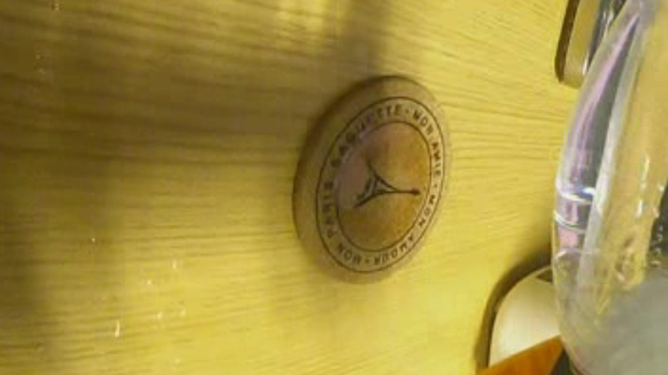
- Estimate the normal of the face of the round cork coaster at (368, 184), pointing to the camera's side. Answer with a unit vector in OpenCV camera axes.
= [0.66, 0.23, -0.72]
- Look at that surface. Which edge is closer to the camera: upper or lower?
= the upper edge
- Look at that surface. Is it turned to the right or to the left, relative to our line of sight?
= to the right
